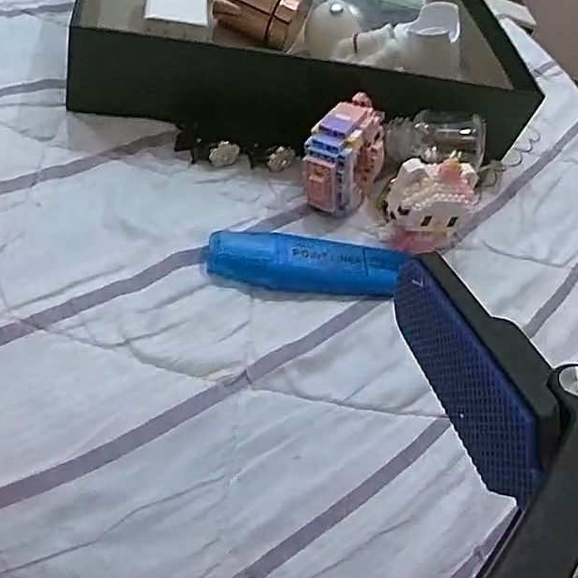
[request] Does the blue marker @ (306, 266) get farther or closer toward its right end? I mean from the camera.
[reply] farther
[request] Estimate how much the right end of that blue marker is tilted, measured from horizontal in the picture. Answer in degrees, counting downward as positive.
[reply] 8
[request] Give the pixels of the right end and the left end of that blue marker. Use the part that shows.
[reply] (407, 277) and (204, 251)
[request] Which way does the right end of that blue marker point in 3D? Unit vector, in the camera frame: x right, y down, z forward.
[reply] x=0.94, y=0.13, z=0.32
